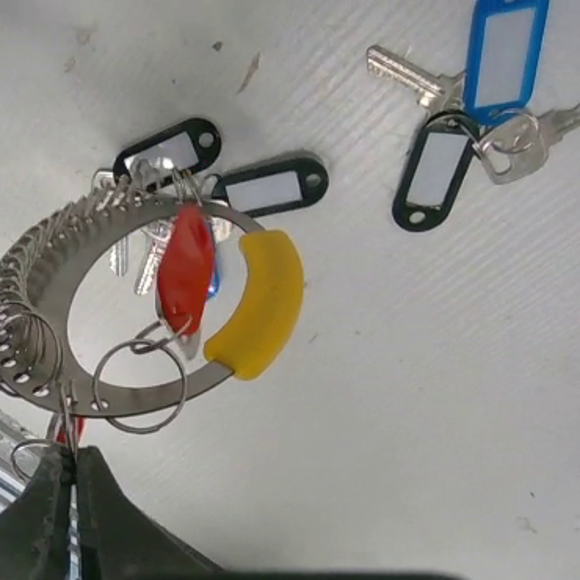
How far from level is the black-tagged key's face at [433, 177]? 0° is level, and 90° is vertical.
5°
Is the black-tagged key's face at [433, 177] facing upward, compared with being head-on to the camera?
No
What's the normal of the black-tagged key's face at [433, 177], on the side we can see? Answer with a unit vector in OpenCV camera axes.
[-0.05, 0.52, -0.85]
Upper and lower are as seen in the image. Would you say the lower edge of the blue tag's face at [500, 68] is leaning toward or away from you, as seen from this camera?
Away from me
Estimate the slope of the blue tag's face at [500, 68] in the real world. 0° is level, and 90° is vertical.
2°
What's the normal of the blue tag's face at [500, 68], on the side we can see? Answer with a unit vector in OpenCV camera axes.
[0.02, 0.45, -0.89]
